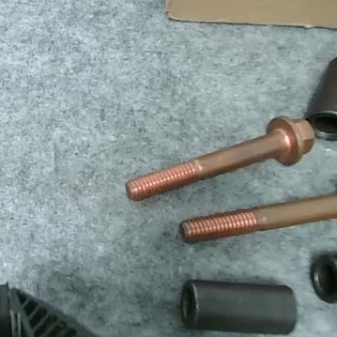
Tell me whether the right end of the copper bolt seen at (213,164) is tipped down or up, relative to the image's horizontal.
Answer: Up
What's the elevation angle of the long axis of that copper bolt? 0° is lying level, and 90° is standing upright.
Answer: 7 degrees
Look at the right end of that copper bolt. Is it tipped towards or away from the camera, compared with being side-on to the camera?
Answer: Away
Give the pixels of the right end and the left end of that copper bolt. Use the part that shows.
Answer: (313,130) and (127,193)
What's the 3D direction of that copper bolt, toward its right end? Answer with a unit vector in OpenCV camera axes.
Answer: (0.92, -0.30, 0.27)
